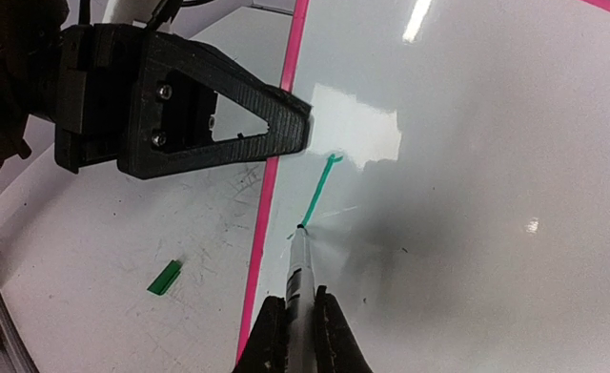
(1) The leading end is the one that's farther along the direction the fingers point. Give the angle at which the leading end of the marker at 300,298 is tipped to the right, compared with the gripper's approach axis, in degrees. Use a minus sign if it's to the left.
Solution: 1
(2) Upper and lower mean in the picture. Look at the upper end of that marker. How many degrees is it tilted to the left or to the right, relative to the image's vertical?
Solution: 0°
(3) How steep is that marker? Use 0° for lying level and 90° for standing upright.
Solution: 36°
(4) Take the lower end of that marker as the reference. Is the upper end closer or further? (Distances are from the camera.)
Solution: Further
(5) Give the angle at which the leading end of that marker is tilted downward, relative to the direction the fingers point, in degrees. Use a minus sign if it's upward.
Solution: 15
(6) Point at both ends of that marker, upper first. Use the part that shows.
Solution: 301,224 and 300,372
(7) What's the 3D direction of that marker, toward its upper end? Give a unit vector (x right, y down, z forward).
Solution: x=-0.01, y=-0.32, z=0.95
